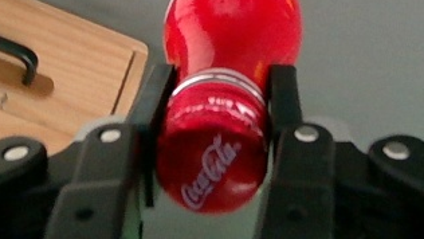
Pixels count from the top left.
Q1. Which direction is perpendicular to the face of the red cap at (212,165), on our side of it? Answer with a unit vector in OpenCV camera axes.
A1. x=-0.01, y=0.51, z=-0.86

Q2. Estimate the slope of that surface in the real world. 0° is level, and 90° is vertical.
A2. 12 deg.

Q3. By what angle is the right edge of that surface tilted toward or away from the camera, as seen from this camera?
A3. 0 deg.

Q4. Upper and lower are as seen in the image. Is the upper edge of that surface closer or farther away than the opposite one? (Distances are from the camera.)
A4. Closer.

